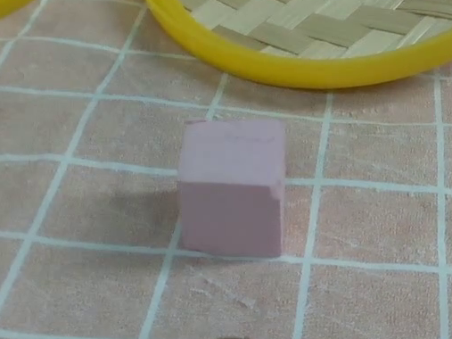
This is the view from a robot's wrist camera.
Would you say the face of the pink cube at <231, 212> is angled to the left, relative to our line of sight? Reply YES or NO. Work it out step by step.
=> Normal (right, down, forward): (-0.16, 0.67, -0.73)
Result: YES
